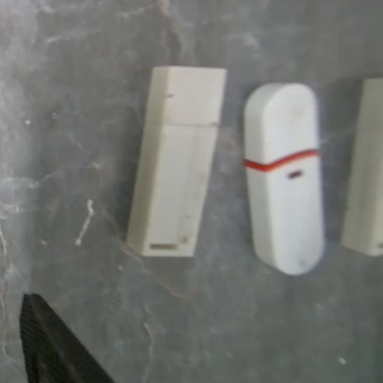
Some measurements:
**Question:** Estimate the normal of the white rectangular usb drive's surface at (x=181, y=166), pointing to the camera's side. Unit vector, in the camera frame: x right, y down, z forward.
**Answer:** [0.65, 0.28, -0.70]

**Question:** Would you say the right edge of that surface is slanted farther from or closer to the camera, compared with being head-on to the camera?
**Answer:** farther

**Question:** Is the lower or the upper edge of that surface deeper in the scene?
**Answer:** lower

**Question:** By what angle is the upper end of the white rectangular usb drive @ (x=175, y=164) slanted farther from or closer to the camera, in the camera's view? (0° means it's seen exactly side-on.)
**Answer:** 11 deg closer

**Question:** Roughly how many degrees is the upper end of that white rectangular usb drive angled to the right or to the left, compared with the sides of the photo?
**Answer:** 9 deg right

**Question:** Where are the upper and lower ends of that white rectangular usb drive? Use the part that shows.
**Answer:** (x=190, y=66) and (x=161, y=261)

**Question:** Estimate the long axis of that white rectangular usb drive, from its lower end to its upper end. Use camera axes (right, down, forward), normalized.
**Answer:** [0.17, -0.96, -0.23]

